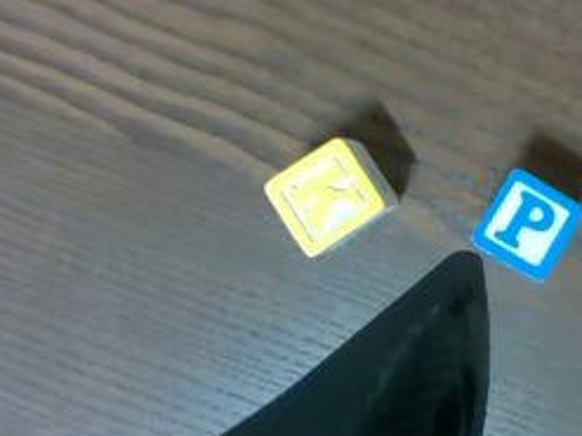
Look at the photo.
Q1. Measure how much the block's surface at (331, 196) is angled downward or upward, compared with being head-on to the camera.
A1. 0°.

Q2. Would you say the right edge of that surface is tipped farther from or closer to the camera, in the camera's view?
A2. Closer.

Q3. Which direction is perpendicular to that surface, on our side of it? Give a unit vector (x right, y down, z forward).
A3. (-0.28, 0.02, -0.96)

